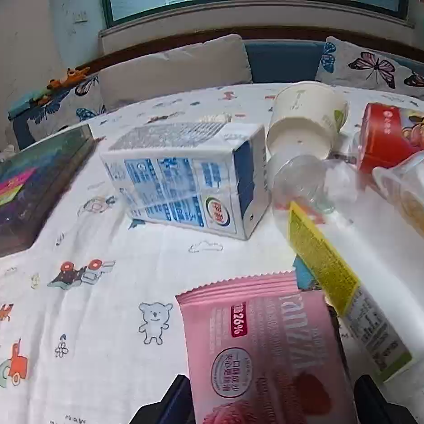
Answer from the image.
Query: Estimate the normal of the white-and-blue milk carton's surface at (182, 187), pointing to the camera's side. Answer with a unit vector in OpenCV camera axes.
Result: (-0.48, 0.61, -0.63)
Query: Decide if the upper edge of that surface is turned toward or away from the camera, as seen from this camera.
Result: toward
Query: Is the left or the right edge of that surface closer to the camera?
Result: right
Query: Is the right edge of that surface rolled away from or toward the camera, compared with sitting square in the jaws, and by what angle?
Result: toward by 21°
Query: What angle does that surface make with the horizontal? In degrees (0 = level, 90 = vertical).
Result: 90°
